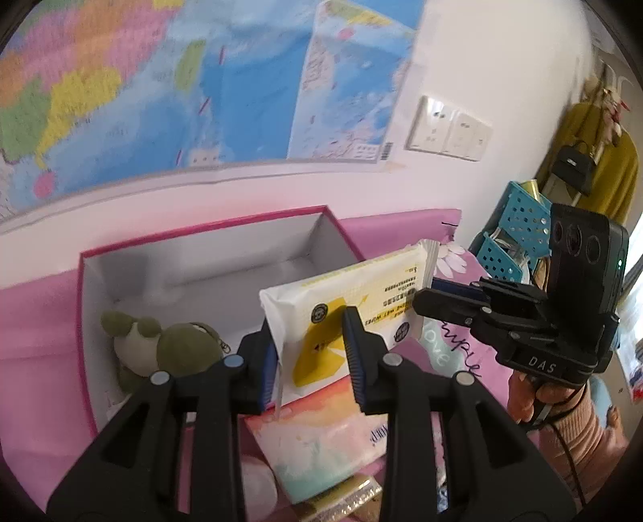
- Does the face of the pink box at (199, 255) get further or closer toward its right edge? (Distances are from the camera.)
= further
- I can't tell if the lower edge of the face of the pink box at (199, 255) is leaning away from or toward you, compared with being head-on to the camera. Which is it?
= away from me
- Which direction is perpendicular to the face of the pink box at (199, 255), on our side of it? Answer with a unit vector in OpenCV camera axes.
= (0.46, 0.75, -0.47)
